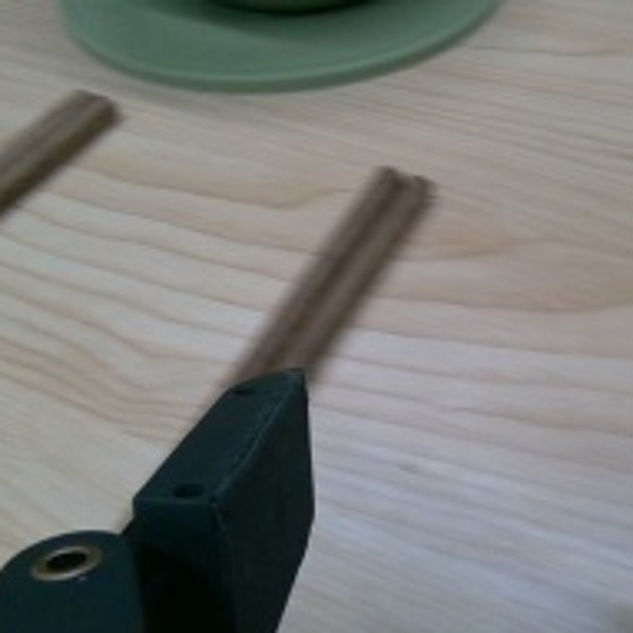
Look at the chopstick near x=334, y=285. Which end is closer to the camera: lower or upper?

The lower end

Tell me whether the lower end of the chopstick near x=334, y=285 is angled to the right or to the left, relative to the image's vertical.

To the left

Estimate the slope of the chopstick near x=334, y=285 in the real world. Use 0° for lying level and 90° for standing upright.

0 deg

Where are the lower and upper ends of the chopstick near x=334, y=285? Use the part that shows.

x=253, y=396 and x=416, y=172

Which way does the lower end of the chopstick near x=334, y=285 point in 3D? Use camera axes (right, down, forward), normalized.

[-0.49, 0.68, -0.54]

